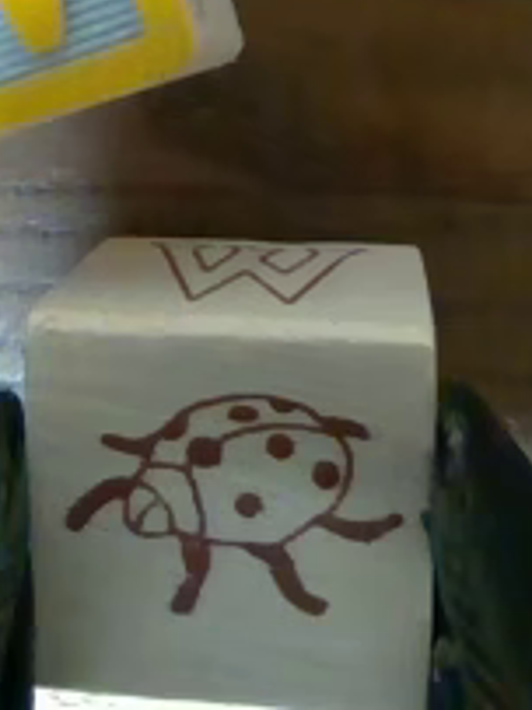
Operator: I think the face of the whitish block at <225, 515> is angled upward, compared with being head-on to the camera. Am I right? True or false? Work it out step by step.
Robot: Normal (right, down, forward): [-0.04, 0.26, -0.96]
Result: False
